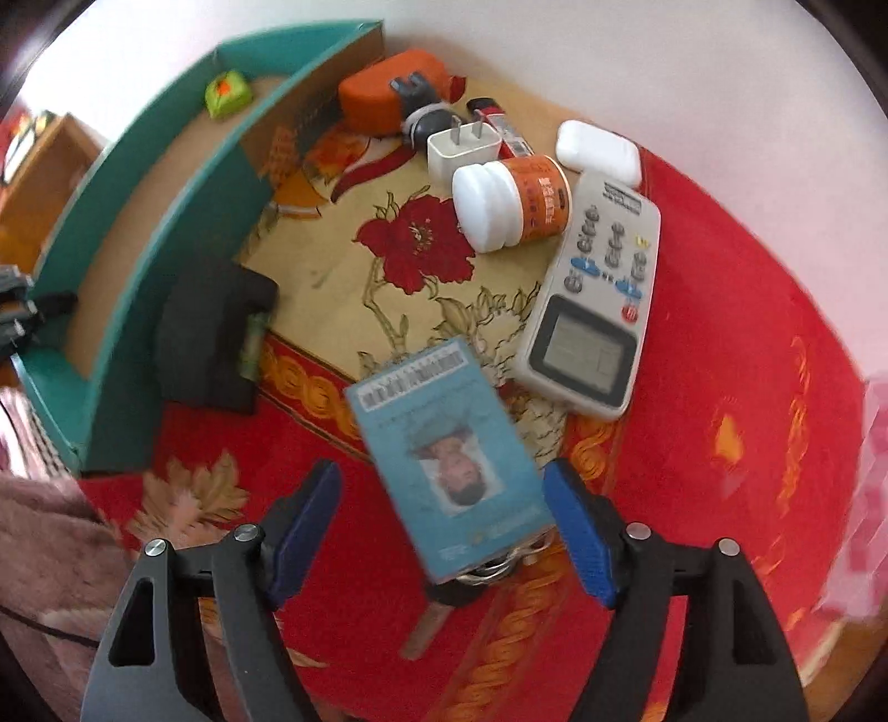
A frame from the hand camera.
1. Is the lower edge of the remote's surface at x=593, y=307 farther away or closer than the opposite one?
closer
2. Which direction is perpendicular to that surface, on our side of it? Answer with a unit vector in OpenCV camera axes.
(0.02, -0.22, -0.98)
